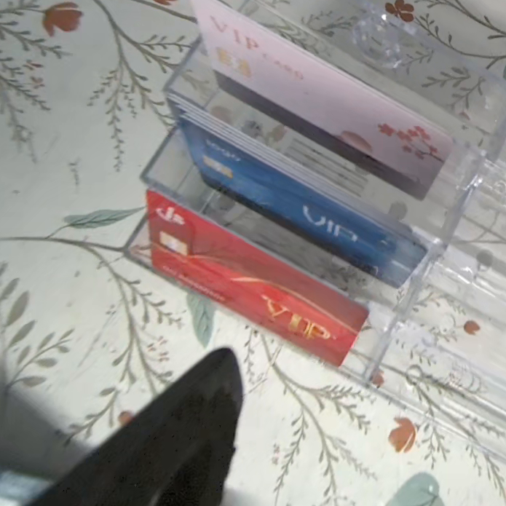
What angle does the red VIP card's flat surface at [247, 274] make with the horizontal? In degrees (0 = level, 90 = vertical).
55°

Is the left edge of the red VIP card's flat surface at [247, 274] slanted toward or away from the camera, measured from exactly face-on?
Away from the camera

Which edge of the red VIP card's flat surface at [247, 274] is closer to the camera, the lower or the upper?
The upper edge

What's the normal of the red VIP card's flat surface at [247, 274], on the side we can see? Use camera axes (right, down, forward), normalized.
x=-0.50, y=0.70, z=-0.51

